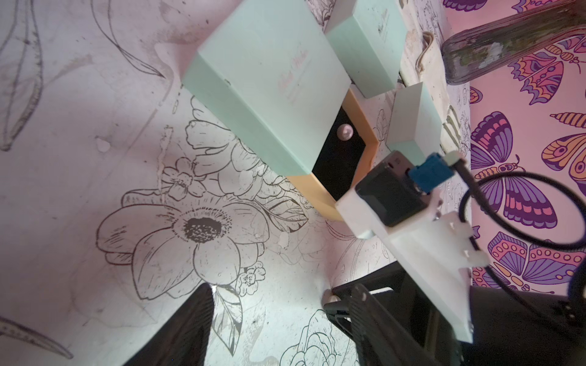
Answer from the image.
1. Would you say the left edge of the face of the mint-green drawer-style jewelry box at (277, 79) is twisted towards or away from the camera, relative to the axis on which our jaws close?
Towards
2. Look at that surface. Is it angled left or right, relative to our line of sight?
Right
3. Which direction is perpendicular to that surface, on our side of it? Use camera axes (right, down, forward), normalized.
(0.65, -0.03, -0.76)
